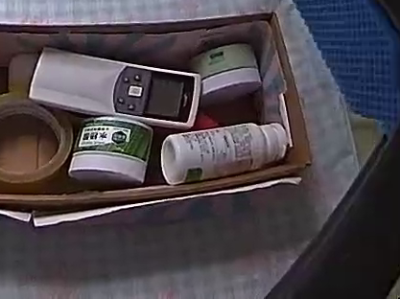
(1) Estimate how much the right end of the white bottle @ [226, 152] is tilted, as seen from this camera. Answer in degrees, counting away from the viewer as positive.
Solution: 23
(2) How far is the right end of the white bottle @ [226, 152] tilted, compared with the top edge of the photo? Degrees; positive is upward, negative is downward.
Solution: 9
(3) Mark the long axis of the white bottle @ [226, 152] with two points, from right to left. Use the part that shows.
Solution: [290, 140] and [161, 160]
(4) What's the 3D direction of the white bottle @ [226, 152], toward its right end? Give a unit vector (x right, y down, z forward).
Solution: [0.93, -0.08, 0.36]
